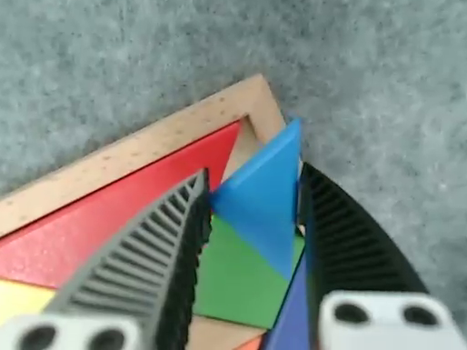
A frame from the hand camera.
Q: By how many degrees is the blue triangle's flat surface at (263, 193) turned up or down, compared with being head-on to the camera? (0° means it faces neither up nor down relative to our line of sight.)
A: Down by 37°
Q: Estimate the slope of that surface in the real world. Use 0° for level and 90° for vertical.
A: 20°
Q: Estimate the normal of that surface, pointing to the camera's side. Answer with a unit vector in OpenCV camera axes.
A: x=0.02, y=0.56, z=-0.83
